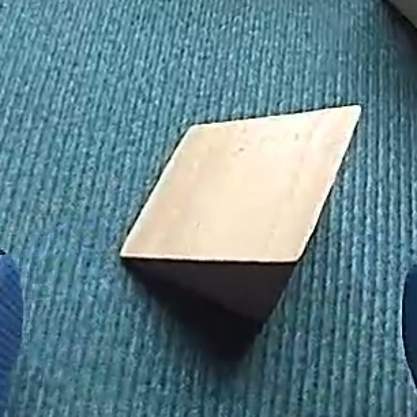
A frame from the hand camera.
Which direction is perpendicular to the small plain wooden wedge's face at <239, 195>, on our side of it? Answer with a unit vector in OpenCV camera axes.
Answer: x=-0.37, y=-0.58, z=-0.73
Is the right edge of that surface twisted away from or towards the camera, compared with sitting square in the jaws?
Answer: Towards
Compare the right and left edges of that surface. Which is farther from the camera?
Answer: Left
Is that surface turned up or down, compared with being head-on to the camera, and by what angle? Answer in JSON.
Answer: {"direction": "up", "degrees": 39}
